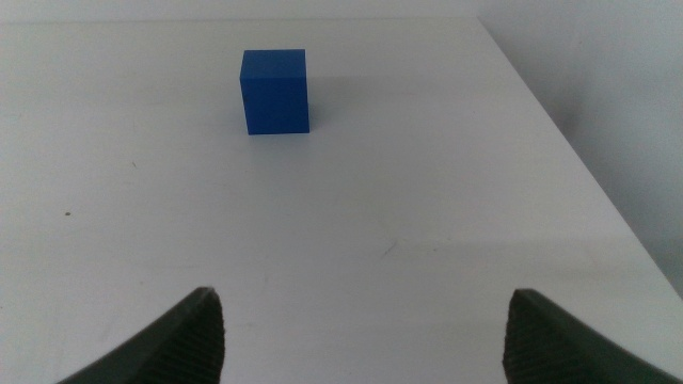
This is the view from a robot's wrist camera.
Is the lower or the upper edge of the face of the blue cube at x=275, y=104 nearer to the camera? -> the upper edge
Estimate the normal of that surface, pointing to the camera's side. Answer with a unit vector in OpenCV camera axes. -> [0.08, 0.64, -0.76]
